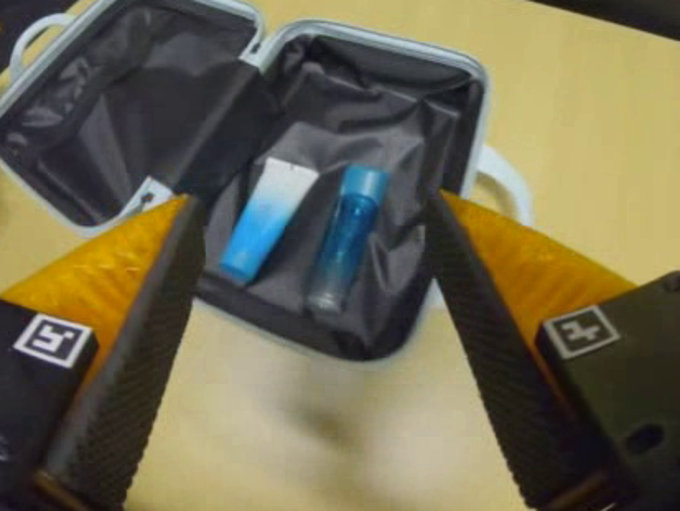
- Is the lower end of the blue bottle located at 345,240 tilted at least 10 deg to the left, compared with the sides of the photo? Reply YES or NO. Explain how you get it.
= Ends: lower 319,313; upper 370,166
Result: YES
